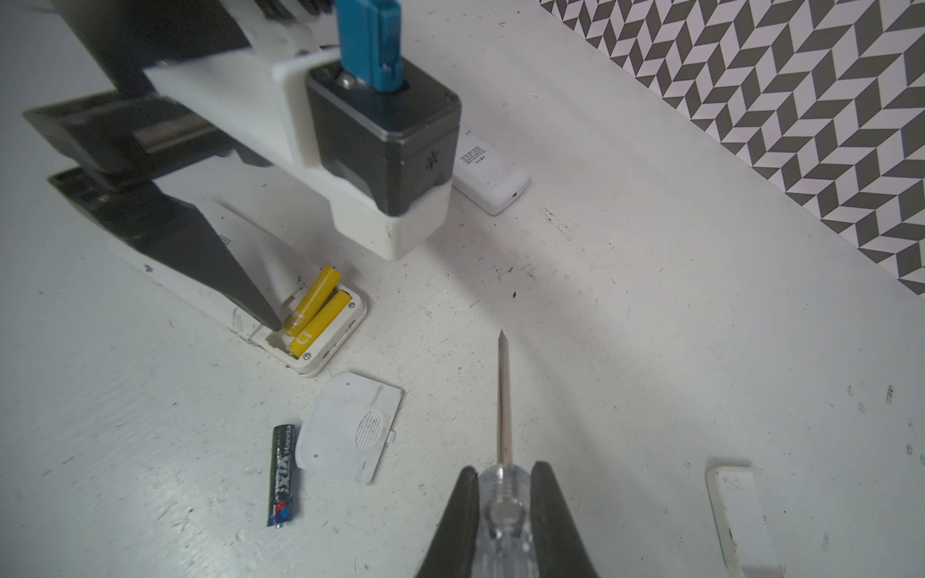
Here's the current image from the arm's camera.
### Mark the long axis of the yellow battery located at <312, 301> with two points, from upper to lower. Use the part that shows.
<335, 269> and <288, 334>

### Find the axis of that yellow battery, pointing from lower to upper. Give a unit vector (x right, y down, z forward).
(0.51, -0.82, 0.28)

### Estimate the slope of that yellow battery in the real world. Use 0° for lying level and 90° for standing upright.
15°

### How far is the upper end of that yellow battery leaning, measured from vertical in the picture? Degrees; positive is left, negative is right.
-36

